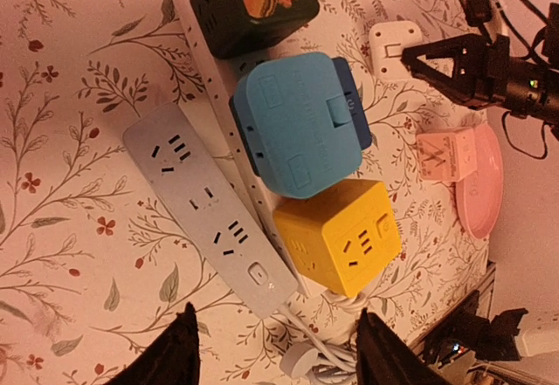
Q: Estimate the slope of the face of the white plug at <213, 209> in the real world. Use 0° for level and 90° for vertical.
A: 0 deg
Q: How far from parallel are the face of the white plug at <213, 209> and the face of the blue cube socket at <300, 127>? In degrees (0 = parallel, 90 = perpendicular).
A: 2 deg
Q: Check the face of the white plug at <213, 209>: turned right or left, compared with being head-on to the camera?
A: right
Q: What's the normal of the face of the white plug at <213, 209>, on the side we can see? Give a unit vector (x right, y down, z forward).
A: [0.50, 0.07, -0.86]
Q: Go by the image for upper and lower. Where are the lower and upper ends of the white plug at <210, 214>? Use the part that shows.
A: <279, 307> and <147, 115>
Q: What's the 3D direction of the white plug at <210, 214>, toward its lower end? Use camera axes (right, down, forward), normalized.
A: [0.48, 0.81, 0.34]
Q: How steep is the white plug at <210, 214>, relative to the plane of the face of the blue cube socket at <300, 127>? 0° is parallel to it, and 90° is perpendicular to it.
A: 2 deg
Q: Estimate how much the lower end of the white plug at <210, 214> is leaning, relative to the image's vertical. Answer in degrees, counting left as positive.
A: -35
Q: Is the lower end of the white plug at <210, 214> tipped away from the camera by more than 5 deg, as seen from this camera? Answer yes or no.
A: yes
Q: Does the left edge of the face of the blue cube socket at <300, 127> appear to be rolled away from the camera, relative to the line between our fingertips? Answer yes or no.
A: no
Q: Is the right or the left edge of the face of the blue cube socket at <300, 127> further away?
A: the right edge
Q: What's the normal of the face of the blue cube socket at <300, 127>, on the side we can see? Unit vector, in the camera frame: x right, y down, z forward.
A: [0.46, 0.07, -0.88]
